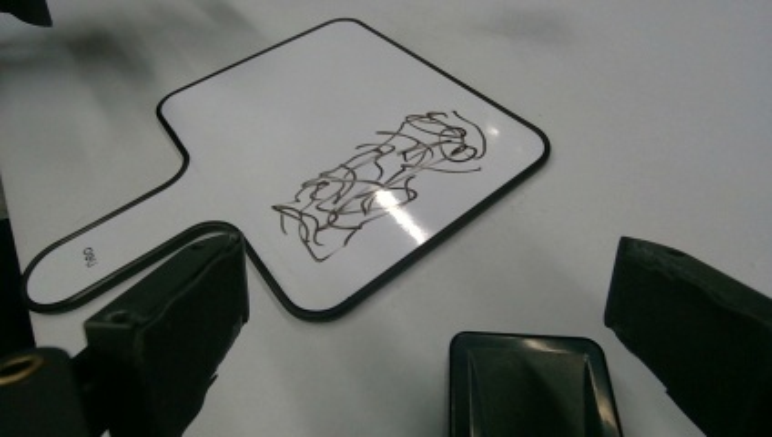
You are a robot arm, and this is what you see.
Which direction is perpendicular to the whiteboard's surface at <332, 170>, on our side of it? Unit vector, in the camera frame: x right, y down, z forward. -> (-0.08, -0.59, -0.80)
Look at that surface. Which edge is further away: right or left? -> The left edge.
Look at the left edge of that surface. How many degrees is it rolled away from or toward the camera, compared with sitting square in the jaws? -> Away from the camera by 5 deg.
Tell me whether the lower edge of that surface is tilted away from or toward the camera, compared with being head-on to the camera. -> Toward the camera.
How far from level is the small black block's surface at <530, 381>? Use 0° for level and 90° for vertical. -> 1 deg.
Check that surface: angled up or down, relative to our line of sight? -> Up.
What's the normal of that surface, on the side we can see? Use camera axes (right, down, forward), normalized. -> (-0.06, -0.57, -0.82)
